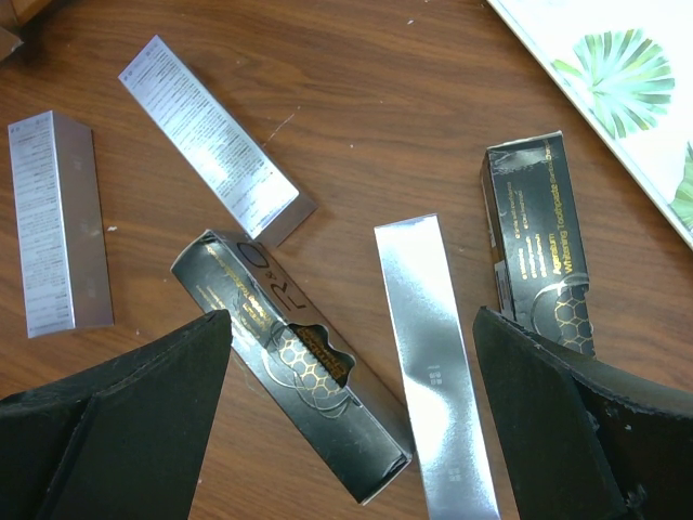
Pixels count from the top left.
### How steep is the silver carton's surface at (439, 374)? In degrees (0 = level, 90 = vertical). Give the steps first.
Normal (right, down, forward): [-0.26, -0.09, -0.96]
Up: [-0.25, -0.10, -0.96]
Result: 0 deg

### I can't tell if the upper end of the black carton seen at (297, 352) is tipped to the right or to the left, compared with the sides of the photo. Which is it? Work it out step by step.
Ends: upper (201, 234); lower (398, 475)
Result: left

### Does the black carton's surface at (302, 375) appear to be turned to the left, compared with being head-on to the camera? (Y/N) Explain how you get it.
Normal (right, down, forward): [-0.27, -0.08, -0.96]
Result: Y

